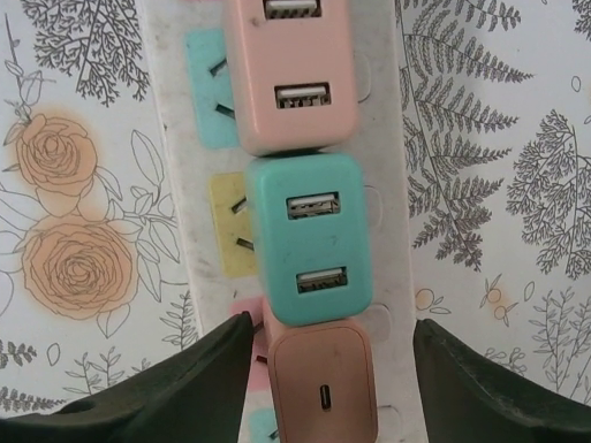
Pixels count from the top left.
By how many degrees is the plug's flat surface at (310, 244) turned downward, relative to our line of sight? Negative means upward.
10
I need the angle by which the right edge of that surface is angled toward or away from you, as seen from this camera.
Away by 8°.
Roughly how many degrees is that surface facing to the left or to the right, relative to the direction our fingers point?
Right by 14°.
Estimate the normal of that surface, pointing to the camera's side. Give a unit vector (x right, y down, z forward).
[0.10, 0.12, -0.99]
